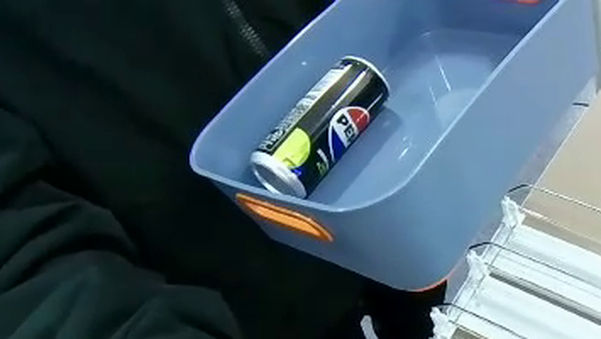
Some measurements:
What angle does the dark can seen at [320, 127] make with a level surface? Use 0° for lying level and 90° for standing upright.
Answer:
2 degrees.
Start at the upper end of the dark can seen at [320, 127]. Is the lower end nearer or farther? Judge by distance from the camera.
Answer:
Nearer.
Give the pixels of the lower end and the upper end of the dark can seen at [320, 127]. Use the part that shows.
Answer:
[267, 188] and [375, 68]
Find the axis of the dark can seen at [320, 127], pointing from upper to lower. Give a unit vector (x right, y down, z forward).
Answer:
(-0.60, 0.72, -0.36)
